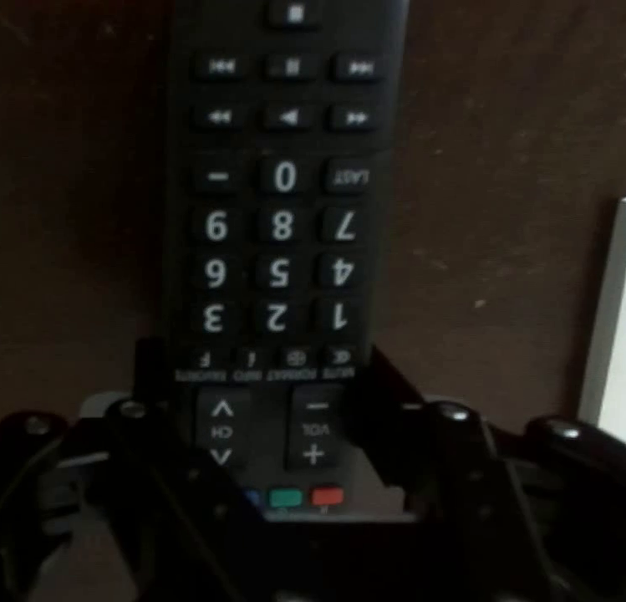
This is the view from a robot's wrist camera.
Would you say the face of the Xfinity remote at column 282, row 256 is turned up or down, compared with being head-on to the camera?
Down.
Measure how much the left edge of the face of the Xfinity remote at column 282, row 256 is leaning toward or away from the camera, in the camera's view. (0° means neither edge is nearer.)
Toward by 13 deg.
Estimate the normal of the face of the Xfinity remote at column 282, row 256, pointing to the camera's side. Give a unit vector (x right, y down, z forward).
[0.27, 0.23, -0.94]
